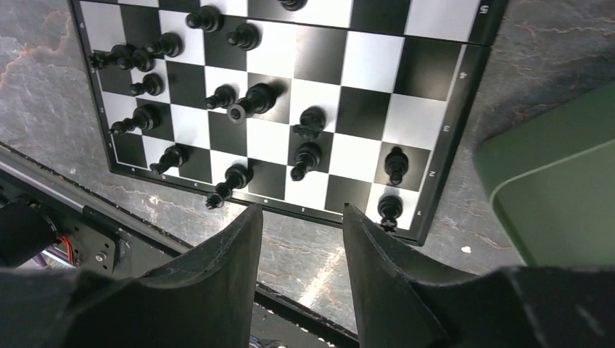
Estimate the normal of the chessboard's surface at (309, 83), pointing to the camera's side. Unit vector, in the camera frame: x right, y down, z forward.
[-0.26, 0.45, -0.86]
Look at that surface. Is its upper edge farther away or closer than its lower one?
closer
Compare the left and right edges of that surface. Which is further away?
left
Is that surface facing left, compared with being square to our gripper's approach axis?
yep
